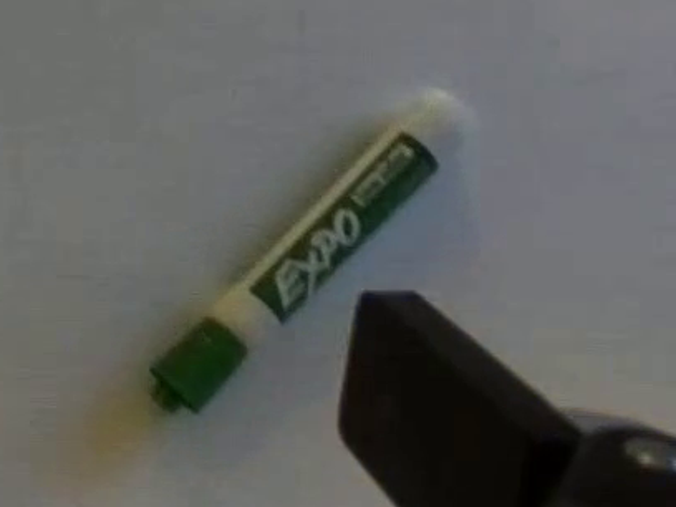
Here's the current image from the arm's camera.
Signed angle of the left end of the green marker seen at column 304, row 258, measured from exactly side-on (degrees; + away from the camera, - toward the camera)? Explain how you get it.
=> Ends: left column 158, row 402; right column 461, row 104
Axis, right to left (right, down, forward): [-0.65, 0.70, -0.28]
Result: -16
